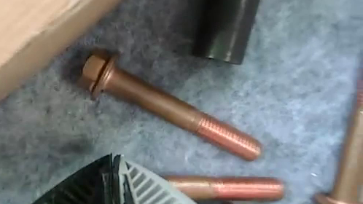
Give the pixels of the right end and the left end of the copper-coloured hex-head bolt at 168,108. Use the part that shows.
259,154 and 84,65
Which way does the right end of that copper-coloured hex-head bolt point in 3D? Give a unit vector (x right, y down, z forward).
(0.85, 0.44, 0.30)
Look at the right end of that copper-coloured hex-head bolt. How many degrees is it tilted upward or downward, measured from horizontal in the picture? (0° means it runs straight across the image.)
Downward by 27°.
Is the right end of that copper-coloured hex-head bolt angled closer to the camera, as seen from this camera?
No.
